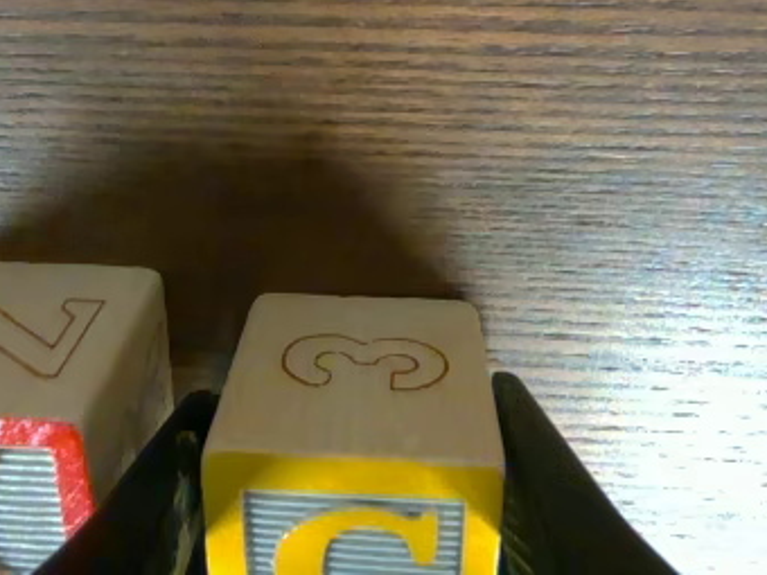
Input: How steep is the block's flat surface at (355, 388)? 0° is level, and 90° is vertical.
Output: 87 degrees
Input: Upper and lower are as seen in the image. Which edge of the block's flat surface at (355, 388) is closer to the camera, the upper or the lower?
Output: The lower edge
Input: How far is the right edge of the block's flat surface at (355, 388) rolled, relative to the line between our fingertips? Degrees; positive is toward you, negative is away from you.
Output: 0
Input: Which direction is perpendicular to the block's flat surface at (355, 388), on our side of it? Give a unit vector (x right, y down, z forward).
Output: [0.04, -0.84, -0.54]
